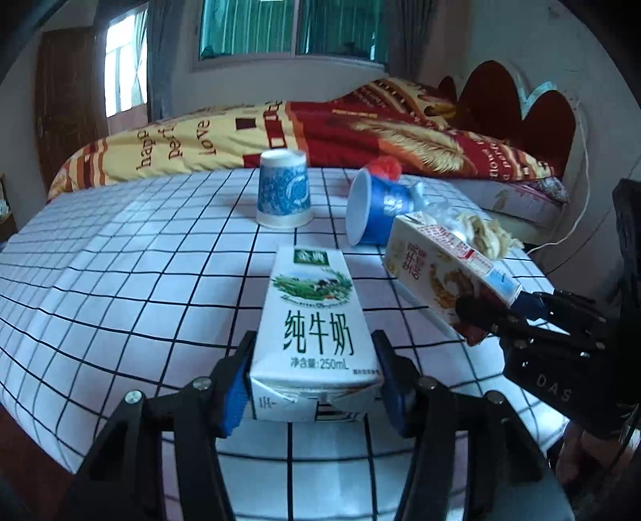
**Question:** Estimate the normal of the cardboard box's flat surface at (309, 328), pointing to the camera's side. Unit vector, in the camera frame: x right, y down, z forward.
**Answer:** (0.10, -0.89, -0.44)

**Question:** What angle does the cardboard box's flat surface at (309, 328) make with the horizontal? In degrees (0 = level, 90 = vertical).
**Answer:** 12°.

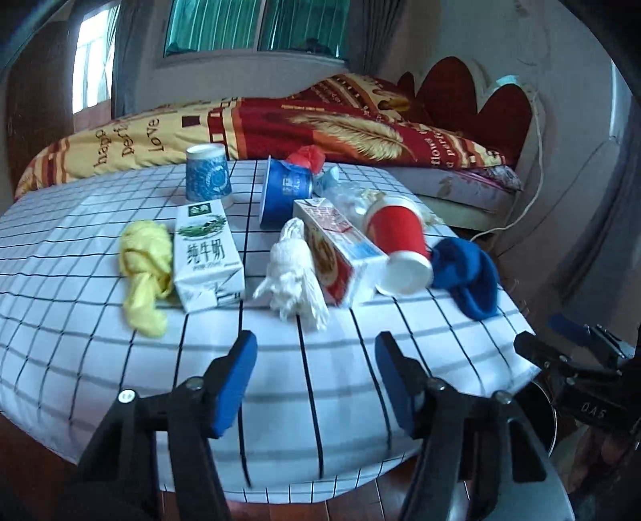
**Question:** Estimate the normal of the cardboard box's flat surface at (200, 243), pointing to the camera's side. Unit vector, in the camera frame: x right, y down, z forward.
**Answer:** (0.13, -0.80, -0.59)

